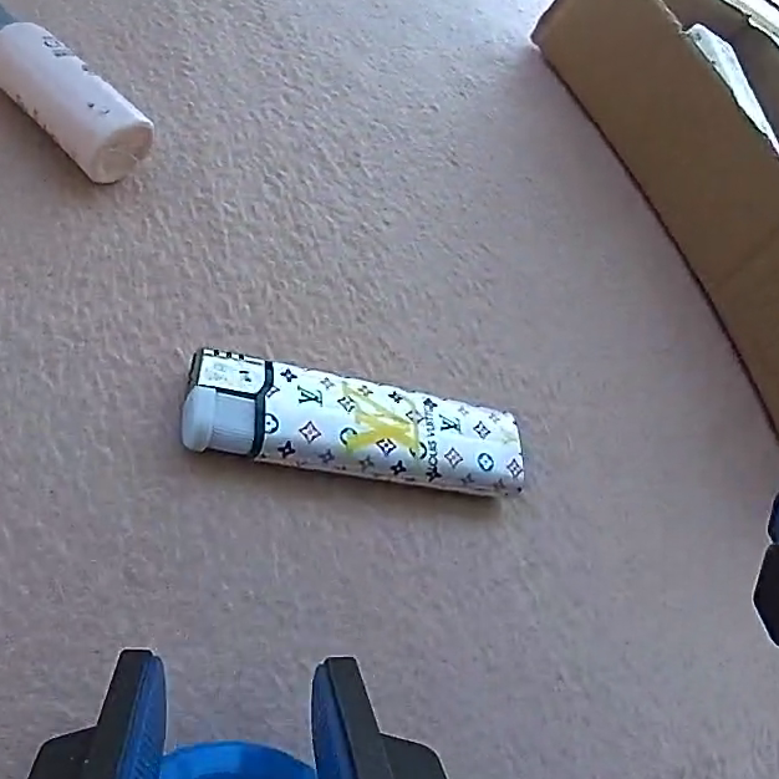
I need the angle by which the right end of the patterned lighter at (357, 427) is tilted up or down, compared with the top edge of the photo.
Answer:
Down by 12°.
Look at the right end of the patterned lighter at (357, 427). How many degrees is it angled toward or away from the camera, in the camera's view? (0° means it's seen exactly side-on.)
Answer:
Away by 24°.
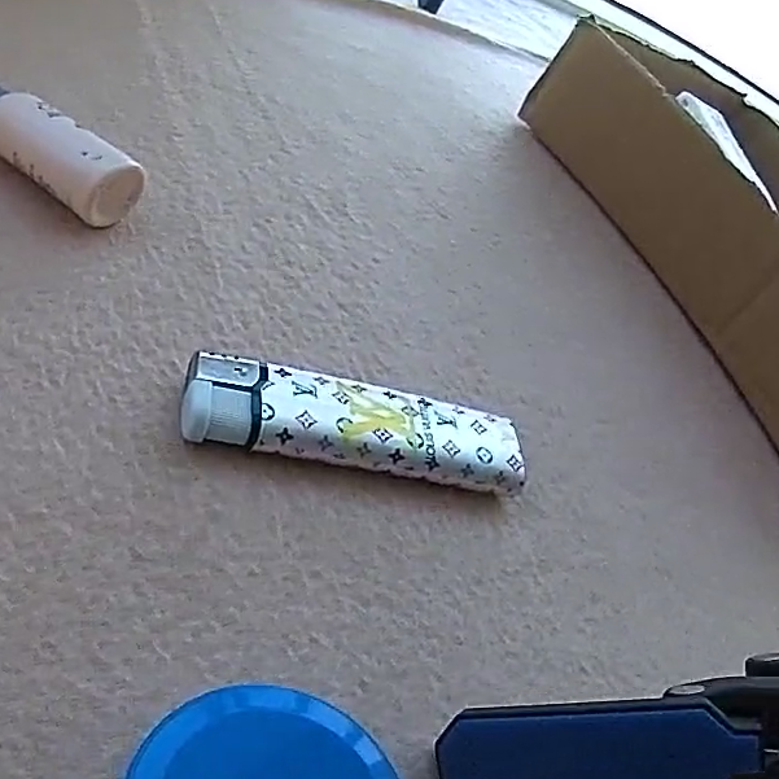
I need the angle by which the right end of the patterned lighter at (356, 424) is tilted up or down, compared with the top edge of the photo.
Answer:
Down by 11°.
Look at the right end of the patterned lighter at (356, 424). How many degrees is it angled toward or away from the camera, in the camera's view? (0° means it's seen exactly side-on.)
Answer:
Away by 22°.
